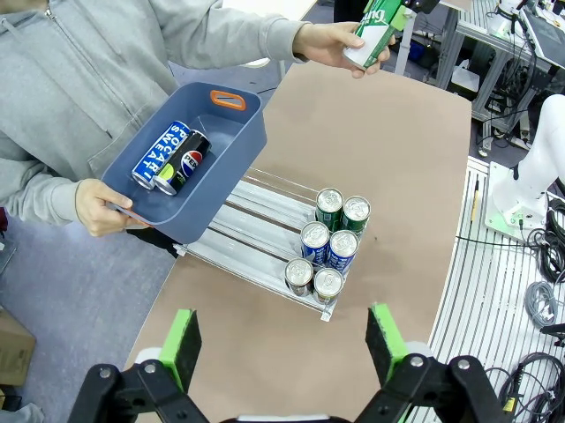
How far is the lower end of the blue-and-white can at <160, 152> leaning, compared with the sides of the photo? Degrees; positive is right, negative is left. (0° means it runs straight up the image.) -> -40
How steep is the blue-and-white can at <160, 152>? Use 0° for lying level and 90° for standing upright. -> 5°
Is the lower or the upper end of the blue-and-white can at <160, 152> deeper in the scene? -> upper
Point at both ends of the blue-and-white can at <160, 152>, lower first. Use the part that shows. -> <137, 181> and <185, 124>
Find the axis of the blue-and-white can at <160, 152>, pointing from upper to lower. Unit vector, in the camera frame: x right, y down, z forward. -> [-0.45, 0.79, -0.42]
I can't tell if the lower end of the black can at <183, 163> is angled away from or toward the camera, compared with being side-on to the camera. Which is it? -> toward
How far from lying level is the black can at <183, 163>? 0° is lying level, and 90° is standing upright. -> 1°
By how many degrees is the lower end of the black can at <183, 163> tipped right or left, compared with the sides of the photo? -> left by 37°
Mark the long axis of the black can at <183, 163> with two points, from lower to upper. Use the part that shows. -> <162, 191> and <205, 136>
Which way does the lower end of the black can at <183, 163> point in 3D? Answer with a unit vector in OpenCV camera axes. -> [-0.47, 0.80, -0.36]
